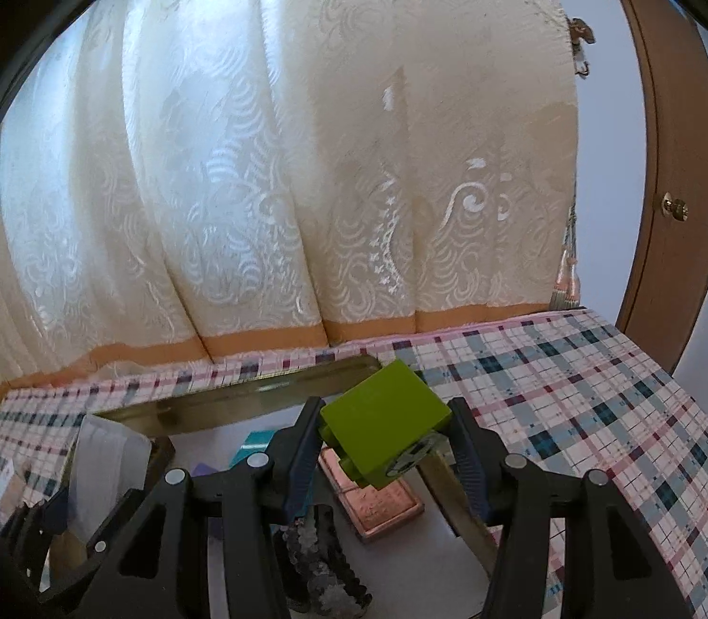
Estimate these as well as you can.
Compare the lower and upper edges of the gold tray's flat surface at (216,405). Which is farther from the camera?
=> The lower edge
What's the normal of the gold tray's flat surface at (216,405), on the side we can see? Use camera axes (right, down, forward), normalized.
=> (0.27, 0.24, -0.93)
